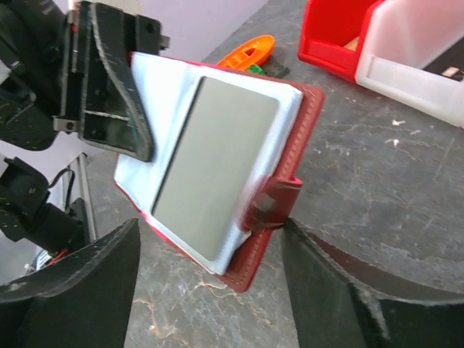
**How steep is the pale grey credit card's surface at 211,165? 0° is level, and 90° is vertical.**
33 degrees.

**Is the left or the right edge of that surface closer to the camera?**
Right.

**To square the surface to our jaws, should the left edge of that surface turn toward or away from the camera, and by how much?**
Turn it toward the camera by 37 degrees.

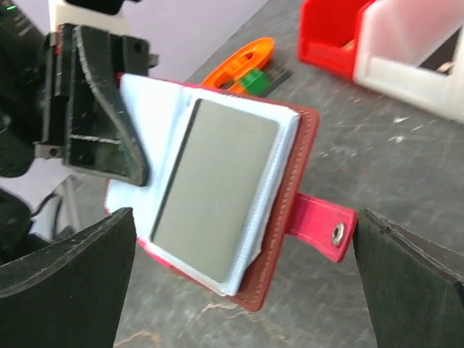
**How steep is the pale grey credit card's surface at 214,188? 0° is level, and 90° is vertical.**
34 degrees.

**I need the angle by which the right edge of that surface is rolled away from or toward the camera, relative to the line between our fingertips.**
Toward by 31 degrees.

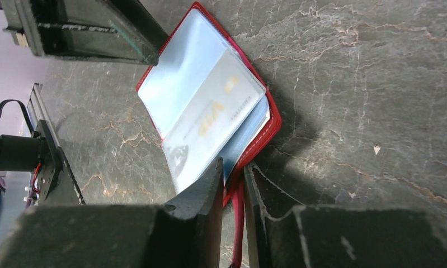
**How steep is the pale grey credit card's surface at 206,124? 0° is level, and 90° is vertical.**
5 degrees.

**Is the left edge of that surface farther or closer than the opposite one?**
Farther.

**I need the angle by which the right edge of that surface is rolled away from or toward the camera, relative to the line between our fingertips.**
Toward by 42 degrees.

